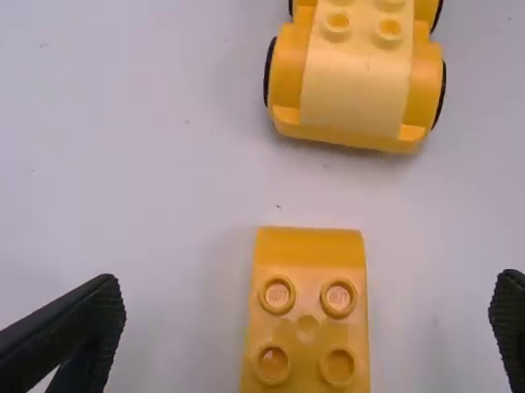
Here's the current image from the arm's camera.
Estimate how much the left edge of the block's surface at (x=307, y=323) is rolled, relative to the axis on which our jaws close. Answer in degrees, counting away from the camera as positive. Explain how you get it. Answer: Normal (right, down, forward): [-0.12, -0.30, -0.95]
Line between the fingertips: [0.99, 0.00, -0.11]
Result: 1
